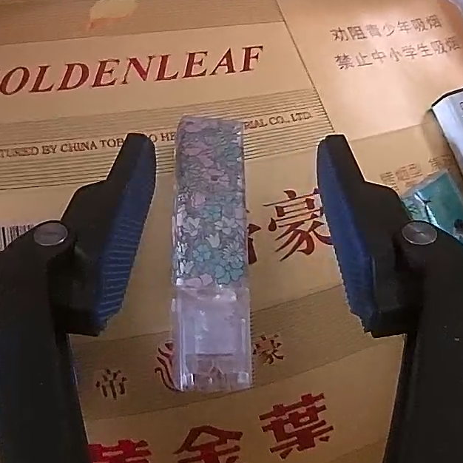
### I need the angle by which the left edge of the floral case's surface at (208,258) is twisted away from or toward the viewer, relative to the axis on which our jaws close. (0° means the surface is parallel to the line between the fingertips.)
14° toward

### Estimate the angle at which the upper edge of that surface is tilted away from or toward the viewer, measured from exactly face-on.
5° away

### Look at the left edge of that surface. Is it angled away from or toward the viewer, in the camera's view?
toward

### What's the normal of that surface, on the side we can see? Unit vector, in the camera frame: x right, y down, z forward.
(0.24, -0.15, -0.96)

